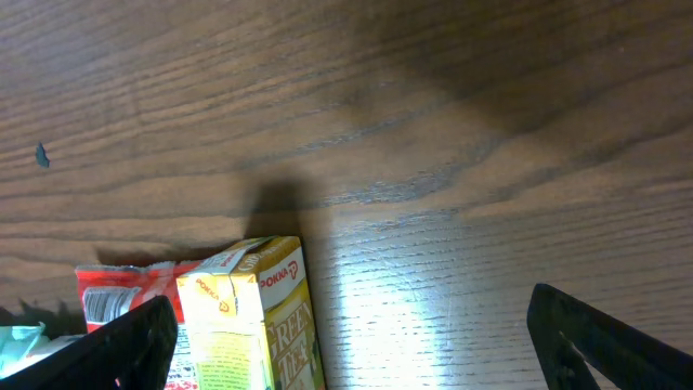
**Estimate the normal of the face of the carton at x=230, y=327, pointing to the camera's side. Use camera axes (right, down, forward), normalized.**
[-0.23, 0.11, -0.97]

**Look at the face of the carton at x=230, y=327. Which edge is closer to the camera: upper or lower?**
Upper.

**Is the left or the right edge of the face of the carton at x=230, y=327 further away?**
Left.

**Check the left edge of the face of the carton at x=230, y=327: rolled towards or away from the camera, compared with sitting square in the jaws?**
Away.

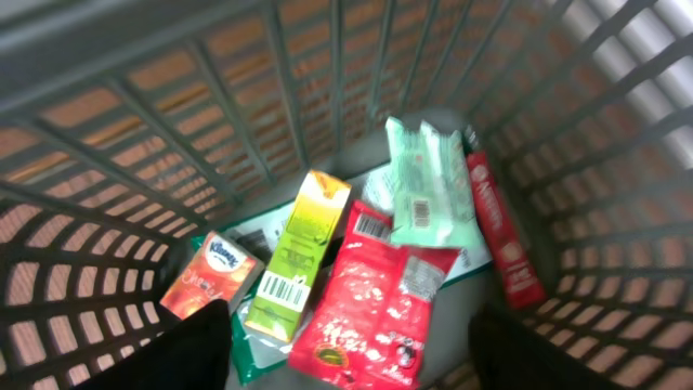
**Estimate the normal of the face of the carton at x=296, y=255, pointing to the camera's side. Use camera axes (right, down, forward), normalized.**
[0.04, -0.26, -0.96]

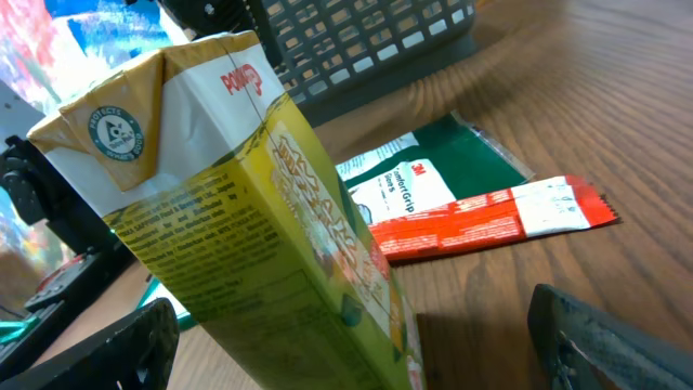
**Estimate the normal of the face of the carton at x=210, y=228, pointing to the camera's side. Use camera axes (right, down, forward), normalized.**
[-0.08, 0.43, -0.90]

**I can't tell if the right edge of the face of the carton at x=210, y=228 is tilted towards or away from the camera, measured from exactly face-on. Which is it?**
Towards.

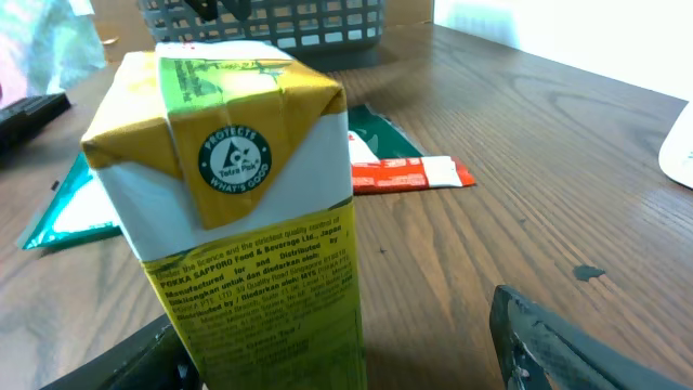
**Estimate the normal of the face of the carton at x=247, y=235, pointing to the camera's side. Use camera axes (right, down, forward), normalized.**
[0.39, 0.46, -0.80]

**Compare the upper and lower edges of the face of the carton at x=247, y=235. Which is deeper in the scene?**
Lower.

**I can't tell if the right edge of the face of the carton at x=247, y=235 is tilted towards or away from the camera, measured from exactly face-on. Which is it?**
Away.

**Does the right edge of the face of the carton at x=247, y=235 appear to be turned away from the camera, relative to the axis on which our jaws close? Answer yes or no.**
Yes.

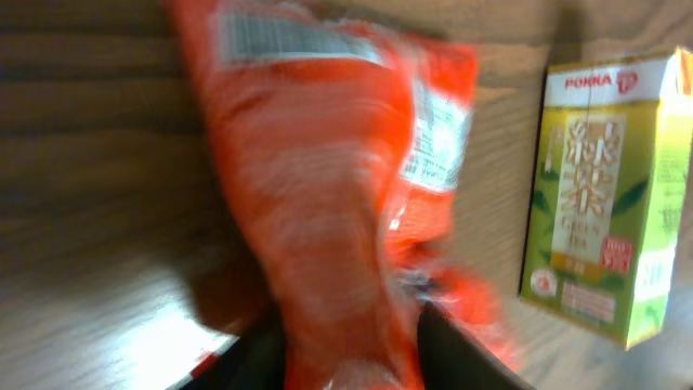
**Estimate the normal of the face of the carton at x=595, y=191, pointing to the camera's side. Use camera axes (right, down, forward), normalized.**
[-0.89, 0.02, -0.45]

